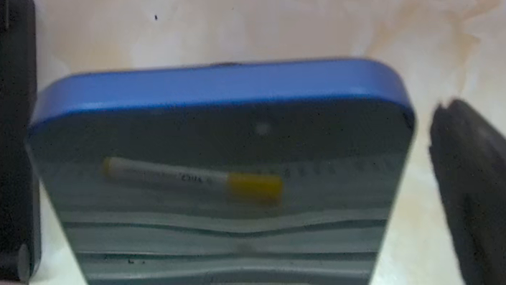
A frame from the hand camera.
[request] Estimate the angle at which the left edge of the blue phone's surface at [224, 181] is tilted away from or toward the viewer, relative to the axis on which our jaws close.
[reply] 1 degree away
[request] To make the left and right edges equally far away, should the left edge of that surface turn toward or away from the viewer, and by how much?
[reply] turn it 3 degrees away from the viewer
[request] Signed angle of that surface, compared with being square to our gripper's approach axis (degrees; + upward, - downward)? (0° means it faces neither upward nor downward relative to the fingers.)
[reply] -3
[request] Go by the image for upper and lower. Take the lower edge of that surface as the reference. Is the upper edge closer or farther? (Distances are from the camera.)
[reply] closer
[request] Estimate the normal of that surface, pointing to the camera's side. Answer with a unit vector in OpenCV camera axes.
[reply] [0.06, 0.85, -0.52]
